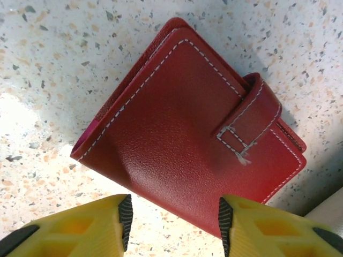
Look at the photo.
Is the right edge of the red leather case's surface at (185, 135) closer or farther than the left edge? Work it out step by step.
Normal (right, down, forward): (0.19, 0.33, -0.92)
Result: farther

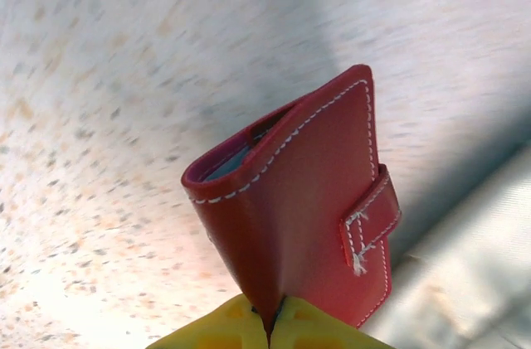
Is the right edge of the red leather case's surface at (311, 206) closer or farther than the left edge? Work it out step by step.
Normal (right, down, forward): (0.73, 0.12, -0.67)
Result: farther

